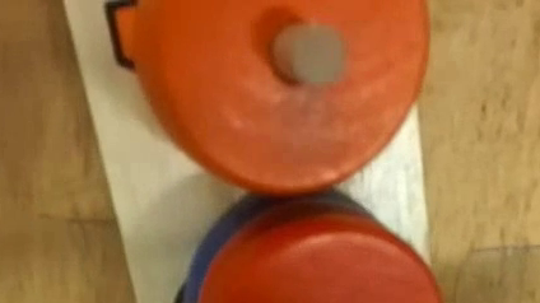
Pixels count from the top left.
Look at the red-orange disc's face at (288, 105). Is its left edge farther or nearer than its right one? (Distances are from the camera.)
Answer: nearer
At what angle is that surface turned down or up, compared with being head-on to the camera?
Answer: down by 8°
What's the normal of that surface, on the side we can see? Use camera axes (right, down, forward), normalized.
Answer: [0.19, 0.17, -0.97]
